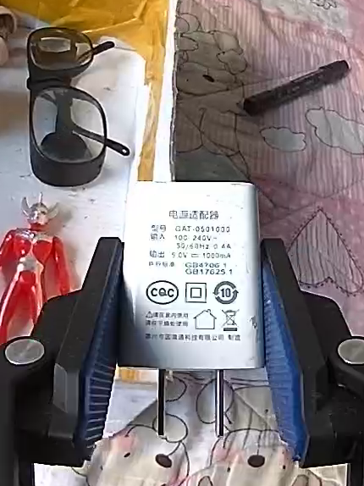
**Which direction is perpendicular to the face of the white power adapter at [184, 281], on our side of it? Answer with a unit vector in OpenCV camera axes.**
(-0.01, -0.20, -0.98)

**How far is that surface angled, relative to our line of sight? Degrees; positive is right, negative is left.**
0

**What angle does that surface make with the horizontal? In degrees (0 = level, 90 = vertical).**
23 deg

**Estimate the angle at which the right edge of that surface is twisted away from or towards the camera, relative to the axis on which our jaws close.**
Towards by 1 deg

